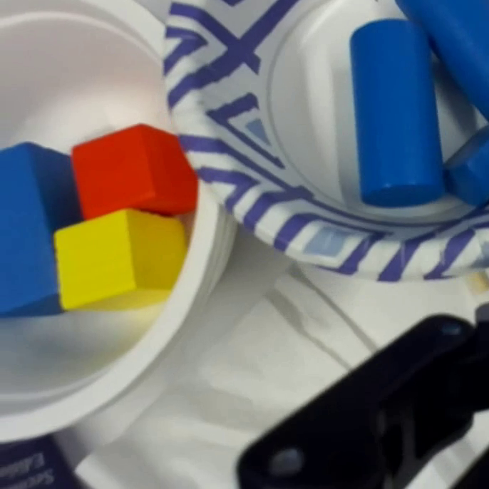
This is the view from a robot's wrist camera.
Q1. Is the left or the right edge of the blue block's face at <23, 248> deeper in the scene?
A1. the left edge

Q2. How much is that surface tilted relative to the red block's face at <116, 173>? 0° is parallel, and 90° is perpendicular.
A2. 9°

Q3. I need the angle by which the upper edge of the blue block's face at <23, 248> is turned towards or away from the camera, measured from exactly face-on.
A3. 7° away from the camera

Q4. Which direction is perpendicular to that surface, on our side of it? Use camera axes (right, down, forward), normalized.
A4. [-0.41, -0.10, -0.91]

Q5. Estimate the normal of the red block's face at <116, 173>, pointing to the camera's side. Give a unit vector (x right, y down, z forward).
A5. [-0.54, -0.09, -0.83]

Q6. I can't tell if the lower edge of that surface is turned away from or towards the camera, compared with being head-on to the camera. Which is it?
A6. towards the camera

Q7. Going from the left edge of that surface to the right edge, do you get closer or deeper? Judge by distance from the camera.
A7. closer

